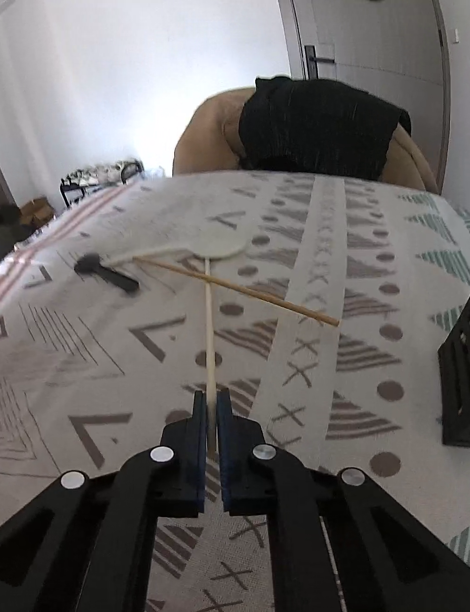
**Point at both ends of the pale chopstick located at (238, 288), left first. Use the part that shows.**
(134, 257) and (339, 324)

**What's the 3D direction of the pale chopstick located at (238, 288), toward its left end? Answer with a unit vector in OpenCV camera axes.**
[-0.85, -0.31, 0.43]

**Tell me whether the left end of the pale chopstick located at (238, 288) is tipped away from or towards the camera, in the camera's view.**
Away.

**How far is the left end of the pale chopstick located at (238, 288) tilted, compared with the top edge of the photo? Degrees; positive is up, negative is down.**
18

